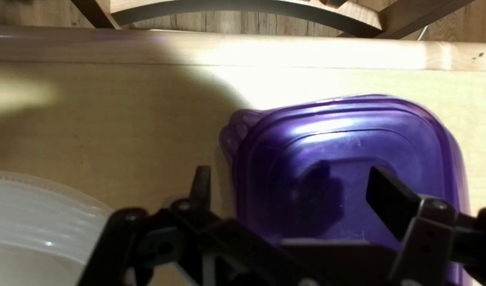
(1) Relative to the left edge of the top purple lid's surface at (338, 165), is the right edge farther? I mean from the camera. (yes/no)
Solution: yes
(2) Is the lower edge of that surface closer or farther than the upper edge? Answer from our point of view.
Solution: farther
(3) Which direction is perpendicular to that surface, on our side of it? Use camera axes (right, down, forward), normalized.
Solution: [0.13, 0.19, -0.97]
